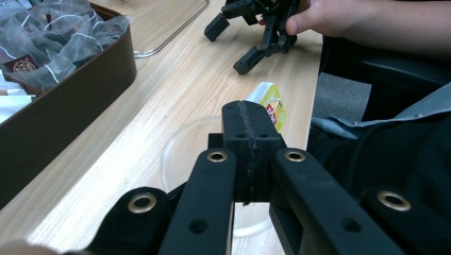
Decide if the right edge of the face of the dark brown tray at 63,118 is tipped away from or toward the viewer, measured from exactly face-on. away
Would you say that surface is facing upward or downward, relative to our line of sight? down
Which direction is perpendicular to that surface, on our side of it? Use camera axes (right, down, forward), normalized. (0.92, 0.38, -0.10)
